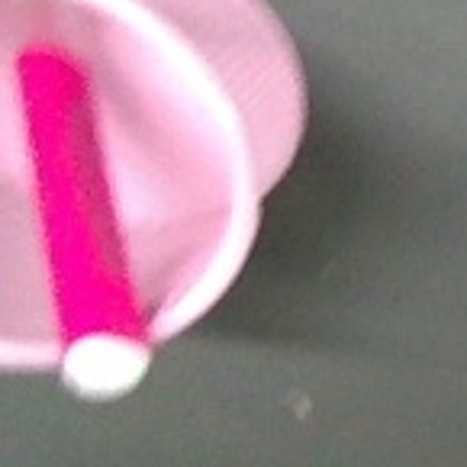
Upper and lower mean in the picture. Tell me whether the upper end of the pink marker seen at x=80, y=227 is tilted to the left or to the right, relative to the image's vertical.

Left

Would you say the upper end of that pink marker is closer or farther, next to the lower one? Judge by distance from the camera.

Farther

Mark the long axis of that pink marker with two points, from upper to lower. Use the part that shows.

x=46, y=47 and x=111, y=398

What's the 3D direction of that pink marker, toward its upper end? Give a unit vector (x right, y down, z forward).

(-0.13, -0.71, 0.70)

